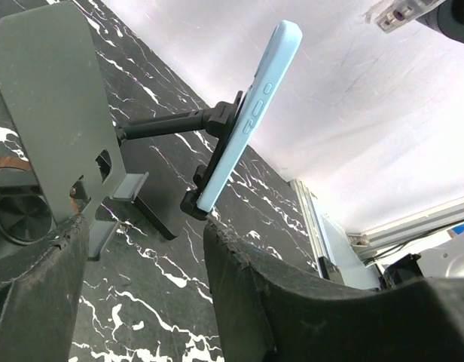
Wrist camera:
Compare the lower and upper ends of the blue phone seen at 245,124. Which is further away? Lower
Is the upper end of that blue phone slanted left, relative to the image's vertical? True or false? False
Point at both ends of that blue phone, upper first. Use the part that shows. 295,24 and 202,210
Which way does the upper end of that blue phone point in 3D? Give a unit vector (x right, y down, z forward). (0.41, -0.79, -0.46)
